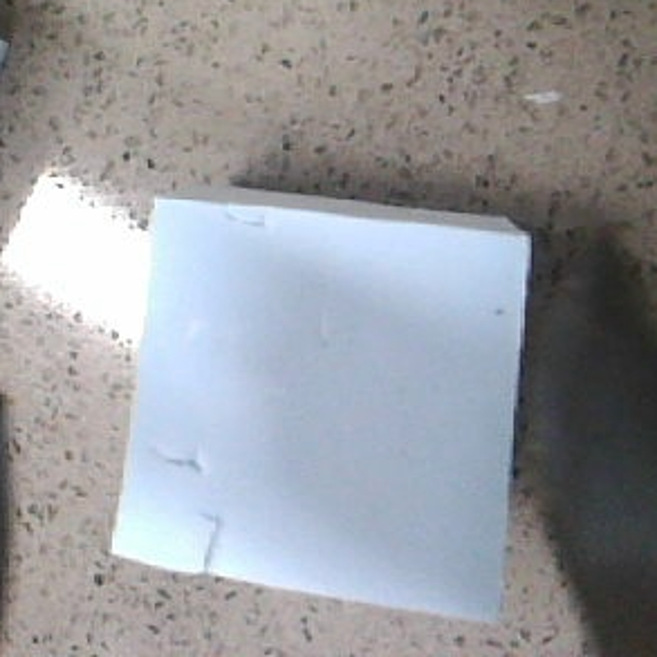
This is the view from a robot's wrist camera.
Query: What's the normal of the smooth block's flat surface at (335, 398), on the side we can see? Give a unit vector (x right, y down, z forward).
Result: [-0.08, 0.15, -0.99]
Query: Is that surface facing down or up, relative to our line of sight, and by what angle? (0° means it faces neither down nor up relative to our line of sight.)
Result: 12 deg down
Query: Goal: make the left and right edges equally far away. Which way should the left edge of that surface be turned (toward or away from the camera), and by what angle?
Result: turn it 4 deg toward the camera
